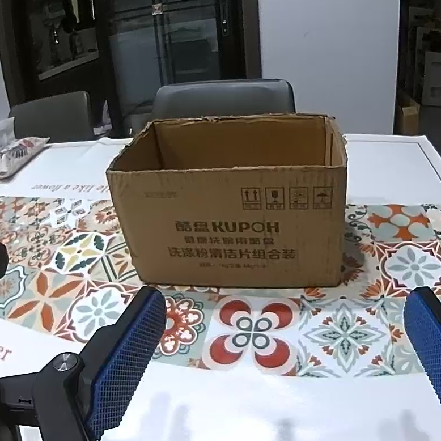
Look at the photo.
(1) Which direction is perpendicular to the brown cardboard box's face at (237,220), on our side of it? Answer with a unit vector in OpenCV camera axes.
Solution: [-0.17, 0.59, -0.79]
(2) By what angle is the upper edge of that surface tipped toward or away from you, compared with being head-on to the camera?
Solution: 37 deg toward
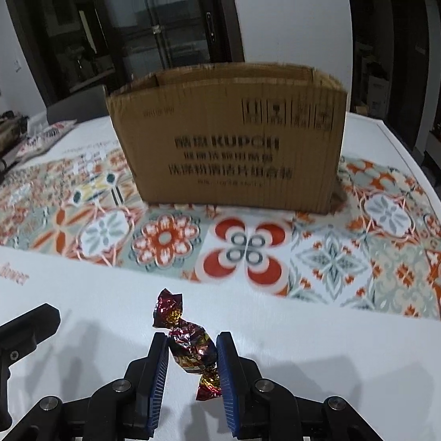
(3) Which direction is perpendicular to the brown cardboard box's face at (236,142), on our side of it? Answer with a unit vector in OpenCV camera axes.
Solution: [-0.18, 0.70, -0.69]
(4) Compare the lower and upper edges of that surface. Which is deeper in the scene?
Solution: lower
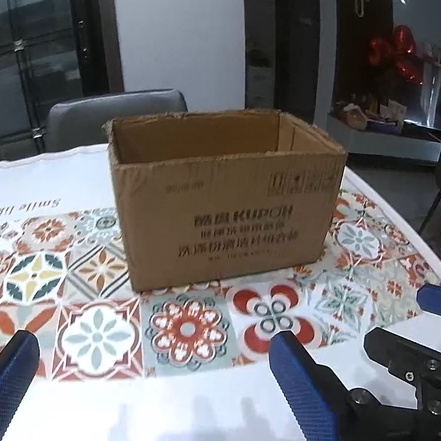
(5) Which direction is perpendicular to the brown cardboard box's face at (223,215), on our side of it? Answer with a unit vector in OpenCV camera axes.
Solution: [0.29, 0.58, -0.76]
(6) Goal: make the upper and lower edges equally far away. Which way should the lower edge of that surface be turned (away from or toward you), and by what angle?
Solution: turn it 36 deg toward me
